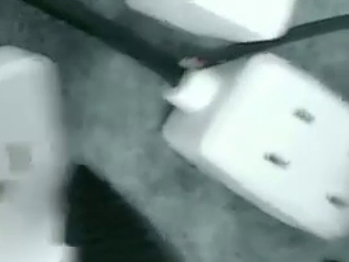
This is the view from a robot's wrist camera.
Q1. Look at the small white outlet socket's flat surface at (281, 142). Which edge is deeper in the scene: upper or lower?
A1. The lower edge.

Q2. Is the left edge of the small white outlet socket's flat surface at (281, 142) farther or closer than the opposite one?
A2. Closer.

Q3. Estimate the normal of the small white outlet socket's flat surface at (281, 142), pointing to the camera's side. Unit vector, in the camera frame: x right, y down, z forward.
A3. x=0.49, y=0.16, z=-0.86

